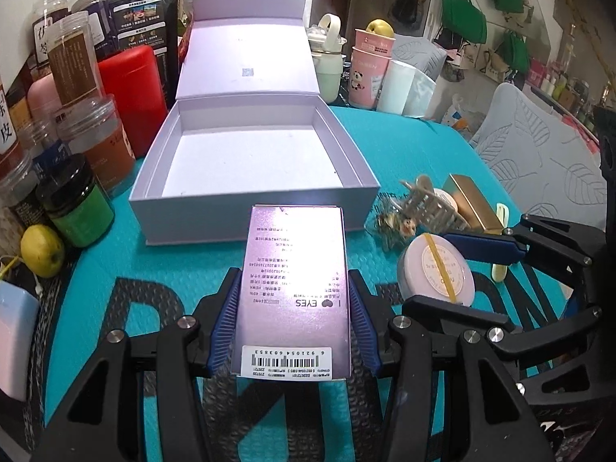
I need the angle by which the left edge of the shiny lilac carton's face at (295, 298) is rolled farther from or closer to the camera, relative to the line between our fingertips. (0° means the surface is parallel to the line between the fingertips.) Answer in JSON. {"direction": "none", "degrees": 0}
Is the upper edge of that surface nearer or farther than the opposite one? Farther
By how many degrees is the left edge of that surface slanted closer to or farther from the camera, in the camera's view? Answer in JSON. {"direction": "closer", "degrees": 2}
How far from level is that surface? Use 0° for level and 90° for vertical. 8 degrees
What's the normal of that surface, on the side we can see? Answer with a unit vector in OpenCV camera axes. (0.06, -0.53, -0.84)
